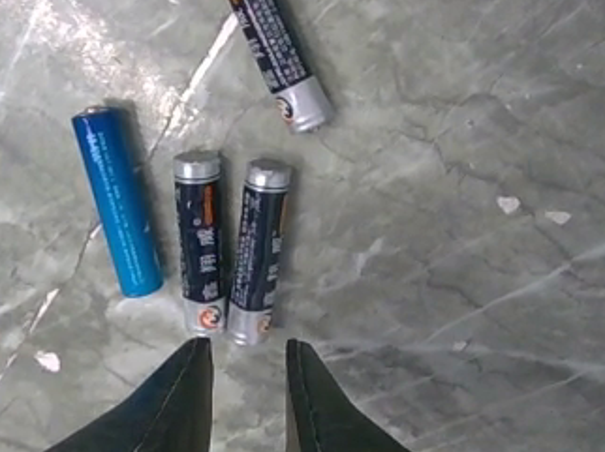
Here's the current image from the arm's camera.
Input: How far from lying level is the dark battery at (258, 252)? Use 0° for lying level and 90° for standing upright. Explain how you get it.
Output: Ends: lower (246, 344); upper (270, 159)
Axis, upper to lower (right, down, forward): [-0.14, 0.90, 0.41]
Up: [-0.14, 0.34, -0.93]
Result: 3°
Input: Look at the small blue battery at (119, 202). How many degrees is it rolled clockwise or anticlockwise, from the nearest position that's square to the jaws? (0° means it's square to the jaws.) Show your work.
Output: Ends: upper (94, 107); lower (144, 295)
Axis, lower to upper (right, down, forward): [-0.17, -0.94, -0.28]
Fingers: [-0.02, -0.73, 0.68]
Result: 12° anticlockwise
